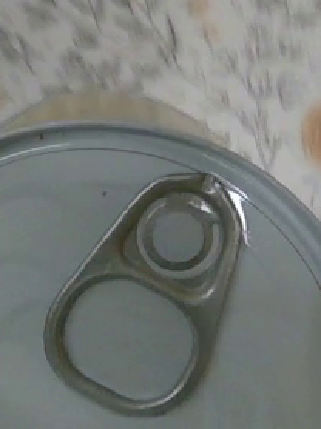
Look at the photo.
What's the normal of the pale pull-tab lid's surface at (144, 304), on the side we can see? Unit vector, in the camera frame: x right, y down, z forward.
x=0.06, y=0.15, z=-0.99
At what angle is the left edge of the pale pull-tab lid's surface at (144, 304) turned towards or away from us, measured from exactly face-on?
2° towards.
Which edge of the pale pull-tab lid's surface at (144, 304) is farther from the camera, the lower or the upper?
Lower.
